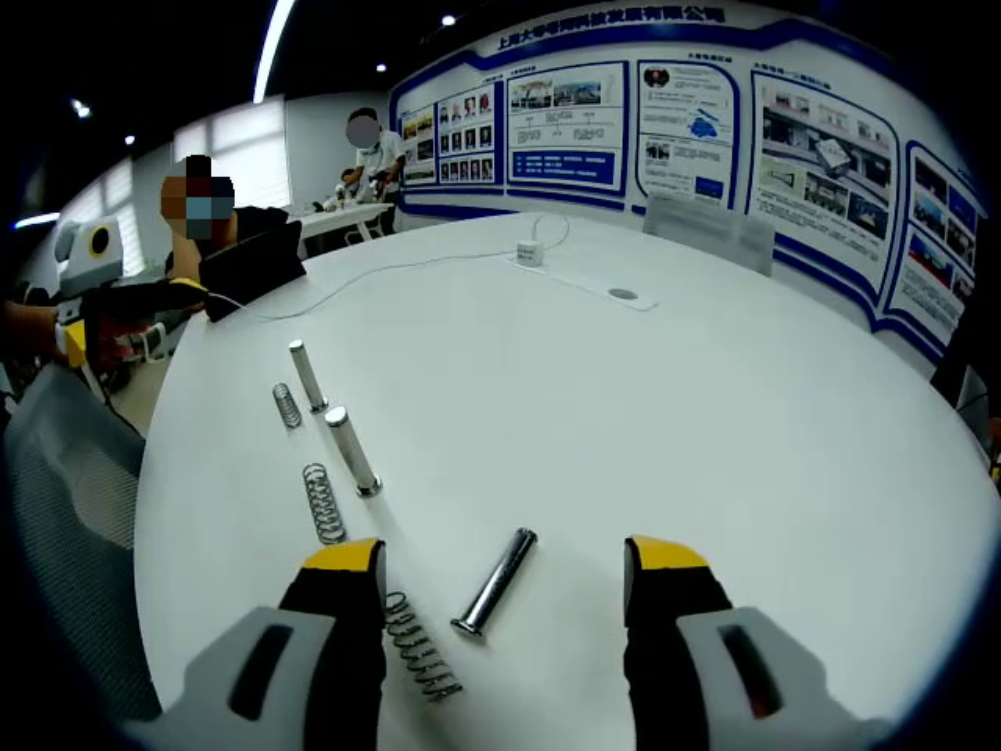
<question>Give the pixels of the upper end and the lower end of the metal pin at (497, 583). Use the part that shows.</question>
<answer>(529, 530) and (464, 633)</answer>
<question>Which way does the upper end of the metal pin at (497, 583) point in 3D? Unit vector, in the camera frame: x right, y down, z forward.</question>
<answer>x=0.48, y=-0.48, z=0.74</answer>
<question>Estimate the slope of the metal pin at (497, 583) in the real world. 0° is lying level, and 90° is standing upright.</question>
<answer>2 degrees.</answer>
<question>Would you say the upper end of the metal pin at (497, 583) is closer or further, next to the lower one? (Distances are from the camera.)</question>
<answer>Further.</answer>
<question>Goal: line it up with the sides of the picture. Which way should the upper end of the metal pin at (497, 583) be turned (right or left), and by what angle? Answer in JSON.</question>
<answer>{"turn": "left", "degrees": 32}</answer>
